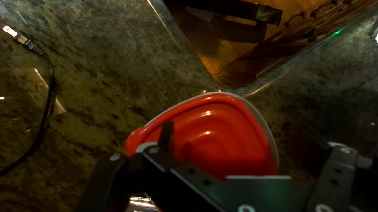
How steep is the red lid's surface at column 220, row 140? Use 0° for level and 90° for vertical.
2°
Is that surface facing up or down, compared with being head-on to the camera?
down
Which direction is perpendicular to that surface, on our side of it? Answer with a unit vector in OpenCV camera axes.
(-0.05, 0.16, -0.99)
